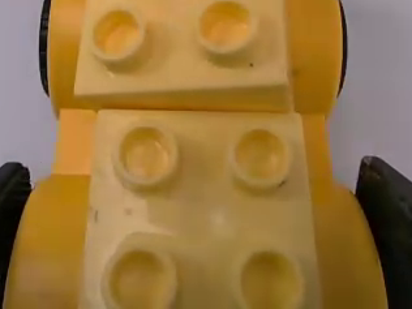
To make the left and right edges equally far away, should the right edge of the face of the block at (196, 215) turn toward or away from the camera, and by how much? turn it 1° away from the camera
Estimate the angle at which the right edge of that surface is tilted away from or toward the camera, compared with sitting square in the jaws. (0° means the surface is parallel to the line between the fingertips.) 1° toward
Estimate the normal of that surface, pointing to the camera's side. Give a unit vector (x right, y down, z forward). (-0.01, -0.24, -0.97)
